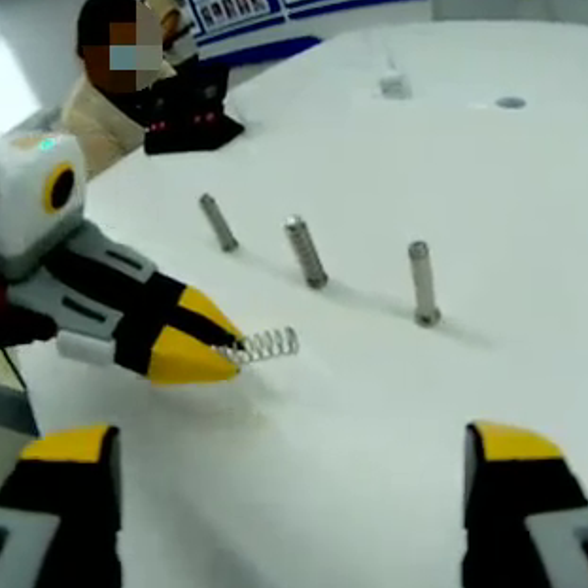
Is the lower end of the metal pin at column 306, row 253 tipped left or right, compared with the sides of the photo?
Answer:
Right
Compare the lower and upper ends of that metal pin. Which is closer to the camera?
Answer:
Upper
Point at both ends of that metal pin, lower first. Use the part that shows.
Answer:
column 320, row 288 and column 292, row 217
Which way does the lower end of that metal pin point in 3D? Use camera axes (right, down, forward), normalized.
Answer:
[0.32, 0.68, 0.66]
